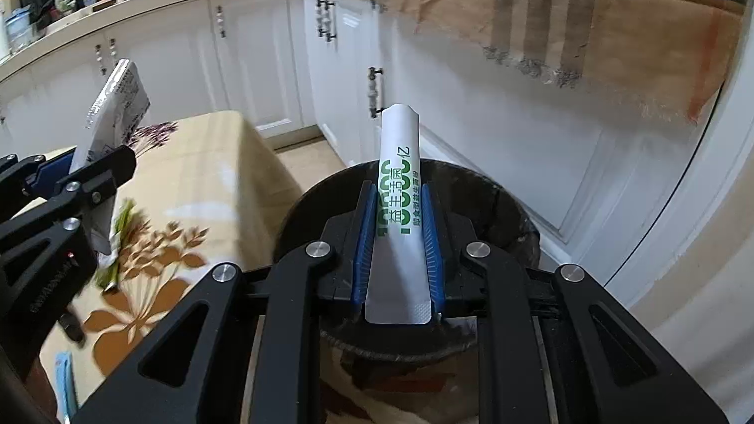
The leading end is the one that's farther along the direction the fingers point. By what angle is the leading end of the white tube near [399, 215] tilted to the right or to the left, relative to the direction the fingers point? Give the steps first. Ends: upper [400, 104]; lower [398, 324]
Axis, lower to upper (right, down, forward): (0.05, -0.86, 0.51)
Fingers: (0.07, -0.54, 0.84)
Result: 0°.
